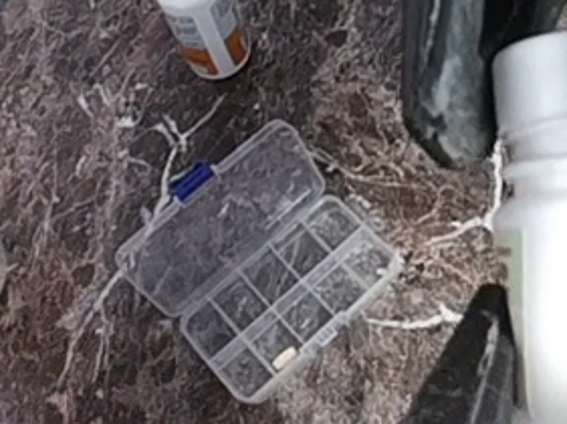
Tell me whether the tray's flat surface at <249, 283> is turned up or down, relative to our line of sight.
up
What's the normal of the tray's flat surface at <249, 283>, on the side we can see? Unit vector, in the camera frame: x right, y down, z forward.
x=-0.25, y=-0.40, z=-0.88
